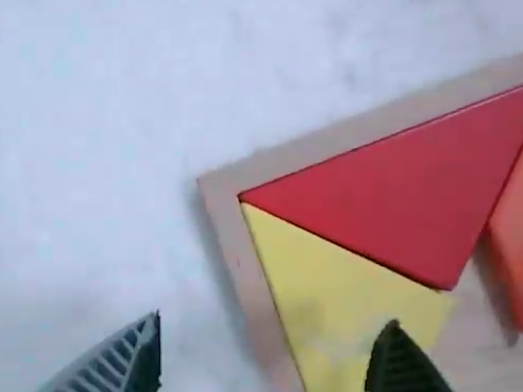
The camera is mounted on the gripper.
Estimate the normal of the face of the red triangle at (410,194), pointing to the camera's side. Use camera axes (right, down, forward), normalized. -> x=0.02, y=-0.14, z=-0.99
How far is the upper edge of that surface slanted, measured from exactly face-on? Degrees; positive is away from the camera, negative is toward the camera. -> 8
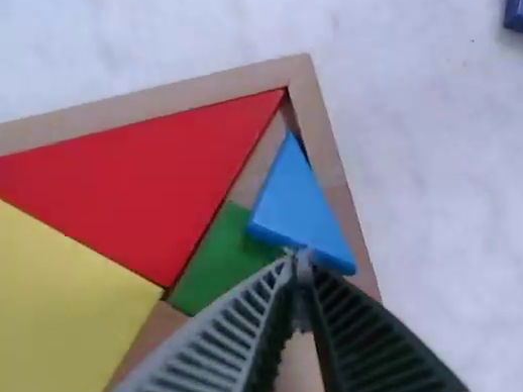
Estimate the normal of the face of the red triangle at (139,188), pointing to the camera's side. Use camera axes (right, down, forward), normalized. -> x=-0.01, y=-0.07, z=-1.00
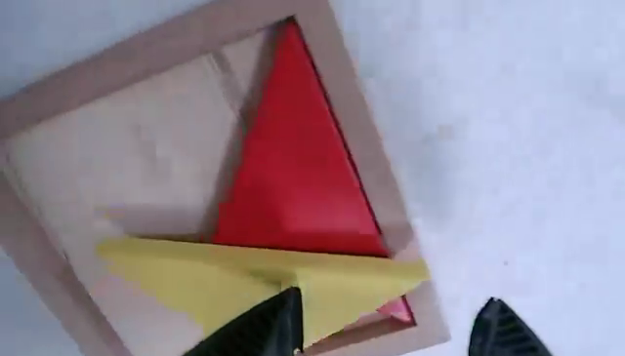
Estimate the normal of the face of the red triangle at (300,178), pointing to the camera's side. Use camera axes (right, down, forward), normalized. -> x=-0.04, y=0.34, z=-0.94
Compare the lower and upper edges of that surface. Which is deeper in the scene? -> The lower edge
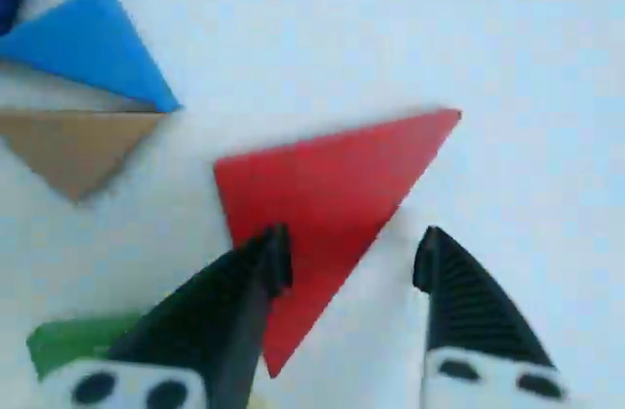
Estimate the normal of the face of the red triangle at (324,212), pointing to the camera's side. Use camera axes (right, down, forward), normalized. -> x=0.03, y=0.33, z=-0.94
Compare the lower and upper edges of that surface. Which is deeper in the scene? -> The lower edge
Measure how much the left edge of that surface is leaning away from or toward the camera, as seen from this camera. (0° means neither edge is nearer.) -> Toward the camera by 3°
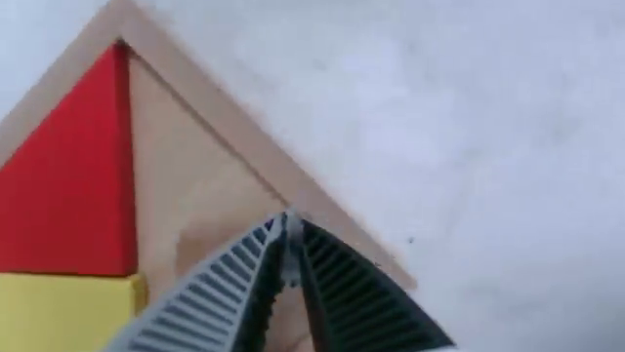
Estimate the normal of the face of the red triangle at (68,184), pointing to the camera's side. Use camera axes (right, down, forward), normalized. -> x=-0.08, y=0.14, z=-0.99
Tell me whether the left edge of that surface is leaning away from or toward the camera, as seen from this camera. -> Away from the camera
